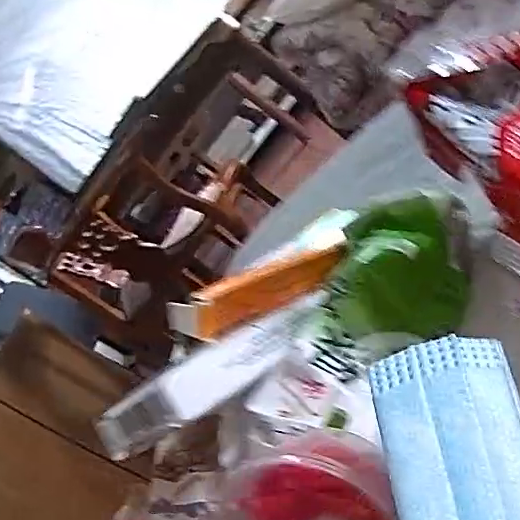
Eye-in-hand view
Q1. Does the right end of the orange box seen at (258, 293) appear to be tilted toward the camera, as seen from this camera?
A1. no

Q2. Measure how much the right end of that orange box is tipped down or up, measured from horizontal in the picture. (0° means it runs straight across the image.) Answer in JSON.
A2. {"direction": "up", "degrees": 25}

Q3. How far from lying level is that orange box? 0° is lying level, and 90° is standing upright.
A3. 35°

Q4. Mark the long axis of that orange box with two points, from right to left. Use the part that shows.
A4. (345, 253) and (173, 334)

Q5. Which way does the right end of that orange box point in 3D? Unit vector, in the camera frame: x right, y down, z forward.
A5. x=0.84, y=-0.34, z=0.42

